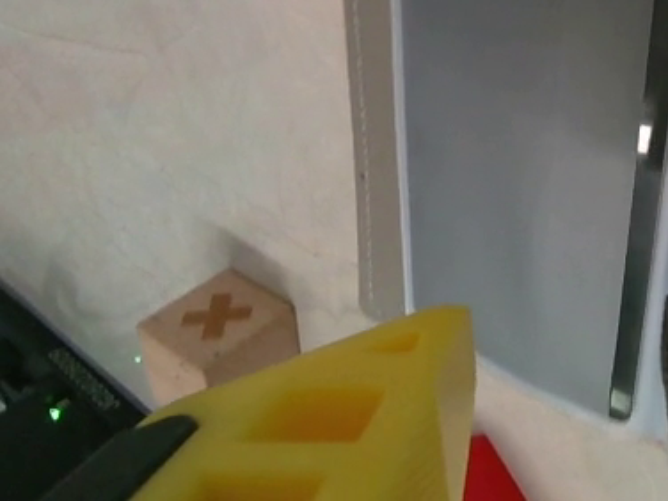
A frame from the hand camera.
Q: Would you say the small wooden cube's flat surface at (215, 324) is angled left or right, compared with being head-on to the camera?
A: left
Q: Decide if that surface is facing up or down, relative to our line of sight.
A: up
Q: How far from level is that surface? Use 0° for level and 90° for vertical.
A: 87 deg
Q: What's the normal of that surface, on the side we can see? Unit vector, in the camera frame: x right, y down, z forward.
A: [-0.12, -0.77, -0.63]
